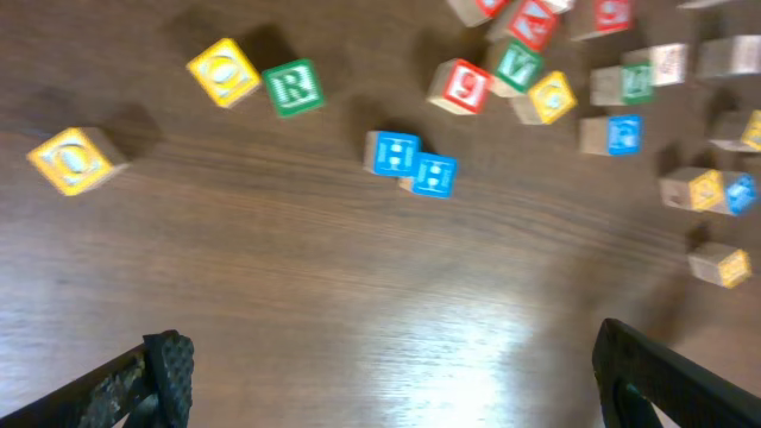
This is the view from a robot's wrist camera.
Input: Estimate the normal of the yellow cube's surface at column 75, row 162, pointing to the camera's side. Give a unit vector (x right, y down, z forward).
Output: [0.26, 0.23, -0.94]
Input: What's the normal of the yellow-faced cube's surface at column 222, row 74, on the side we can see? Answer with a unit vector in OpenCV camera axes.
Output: [0.26, 0.22, -0.94]
